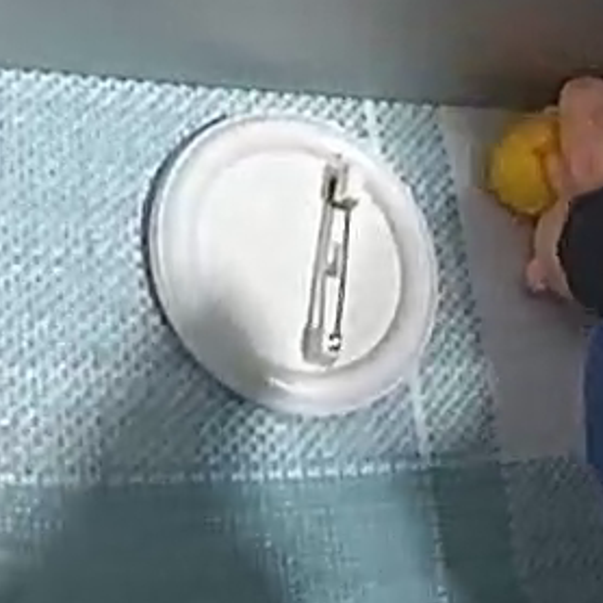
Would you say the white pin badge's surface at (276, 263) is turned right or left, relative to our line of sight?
right
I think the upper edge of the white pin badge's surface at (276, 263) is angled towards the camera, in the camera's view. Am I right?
no
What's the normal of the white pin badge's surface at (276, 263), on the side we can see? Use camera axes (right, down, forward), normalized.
[0.47, -0.29, -0.83]
